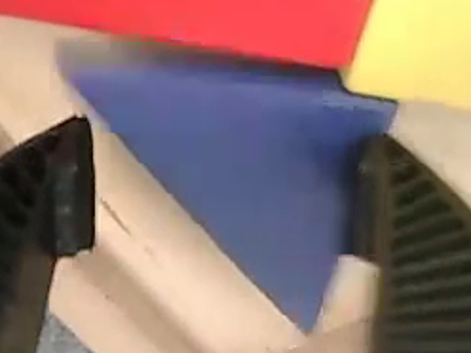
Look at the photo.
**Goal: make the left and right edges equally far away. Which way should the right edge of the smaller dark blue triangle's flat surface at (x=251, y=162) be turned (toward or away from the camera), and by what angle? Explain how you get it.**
Normal (right, down, forward): x=0.03, y=0.64, z=-0.77
Result: turn it toward the camera by 3 deg

